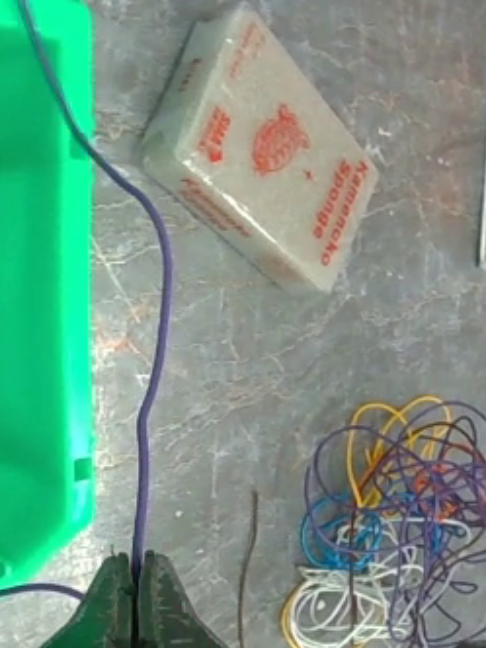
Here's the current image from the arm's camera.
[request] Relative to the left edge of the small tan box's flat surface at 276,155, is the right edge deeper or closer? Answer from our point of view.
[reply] deeper
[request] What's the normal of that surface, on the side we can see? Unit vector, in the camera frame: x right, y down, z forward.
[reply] [0.72, 0.07, -0.69]
